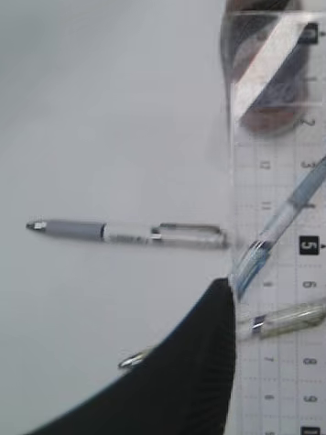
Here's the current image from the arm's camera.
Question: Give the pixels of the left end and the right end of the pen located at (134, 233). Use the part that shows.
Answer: (26, 227) and (227, 239)

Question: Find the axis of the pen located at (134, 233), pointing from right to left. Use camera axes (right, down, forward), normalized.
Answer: (-0.96, -0.07, 0.29)

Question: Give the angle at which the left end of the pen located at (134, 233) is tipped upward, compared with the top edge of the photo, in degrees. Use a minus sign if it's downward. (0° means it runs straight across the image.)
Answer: 3

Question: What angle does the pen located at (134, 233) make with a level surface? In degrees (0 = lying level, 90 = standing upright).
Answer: 0°.

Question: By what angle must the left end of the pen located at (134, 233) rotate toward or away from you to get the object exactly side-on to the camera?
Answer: Turn it toward me by 21°.

